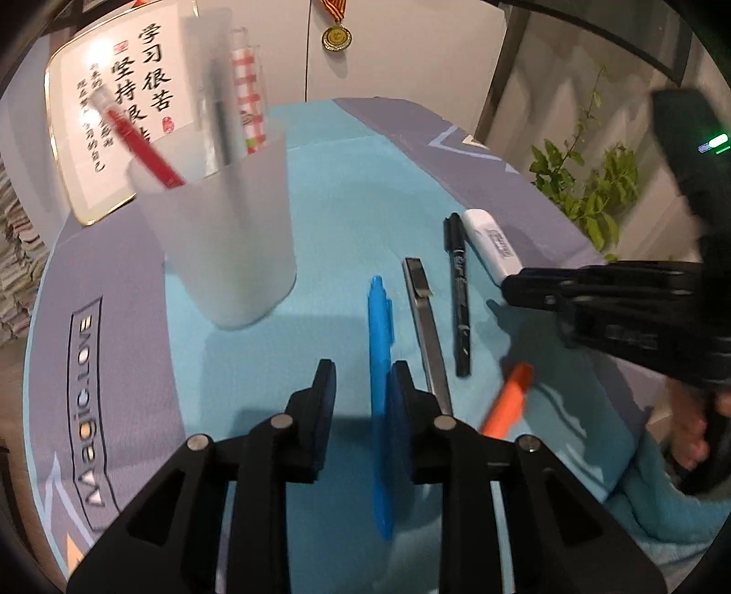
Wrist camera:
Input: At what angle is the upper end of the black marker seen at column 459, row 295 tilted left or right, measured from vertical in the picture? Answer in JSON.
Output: {"direction": "left", "degrees": 4}
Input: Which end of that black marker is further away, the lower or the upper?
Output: The upper end.
